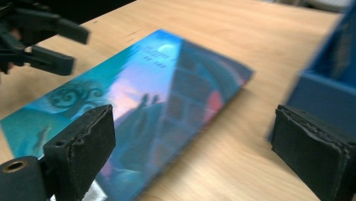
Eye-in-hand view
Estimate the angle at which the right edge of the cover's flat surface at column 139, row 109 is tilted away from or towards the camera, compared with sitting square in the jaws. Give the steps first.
Normal (right, down, forward): (-0.06, -0.65, -0.76)
Line between the fingertips: (1.00, 0.01, 0.01)
Result: Towards by 4 degrees
